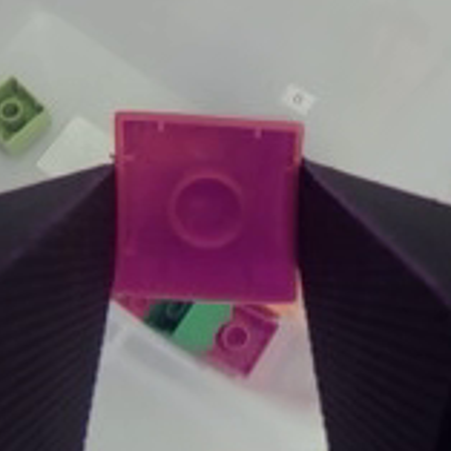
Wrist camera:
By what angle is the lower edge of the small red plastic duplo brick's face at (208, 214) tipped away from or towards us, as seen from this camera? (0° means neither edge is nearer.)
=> away from us by 14 degrees
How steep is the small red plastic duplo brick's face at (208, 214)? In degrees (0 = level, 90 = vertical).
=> 34 degrees
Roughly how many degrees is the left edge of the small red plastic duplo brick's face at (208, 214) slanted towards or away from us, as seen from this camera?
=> away from us by 4 degrees
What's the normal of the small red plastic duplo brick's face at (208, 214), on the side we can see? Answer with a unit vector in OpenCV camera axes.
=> (-0.04, 0.26, -0.96)
